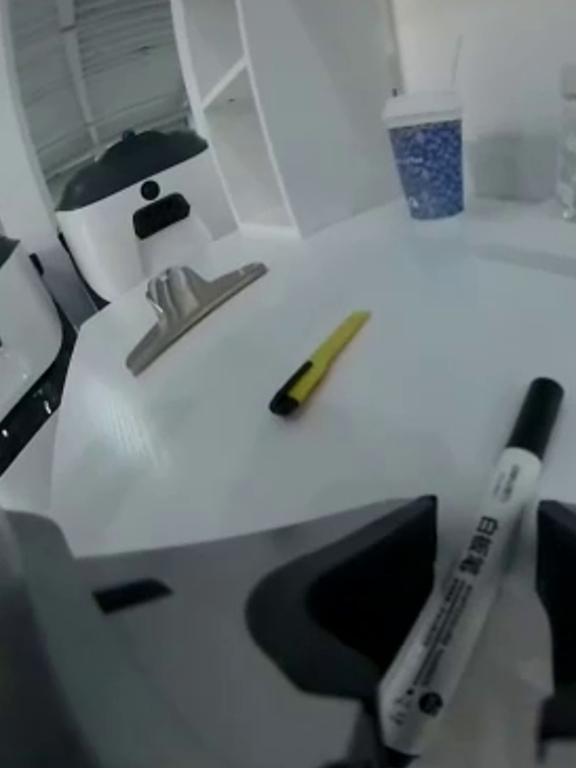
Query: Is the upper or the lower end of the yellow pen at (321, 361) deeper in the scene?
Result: The upper end.
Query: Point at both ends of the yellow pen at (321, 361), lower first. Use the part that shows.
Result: (277, 416) and (365, 310)
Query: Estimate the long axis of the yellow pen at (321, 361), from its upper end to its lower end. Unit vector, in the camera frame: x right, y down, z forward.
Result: x=-0.56, y=0.66, z=-0.51
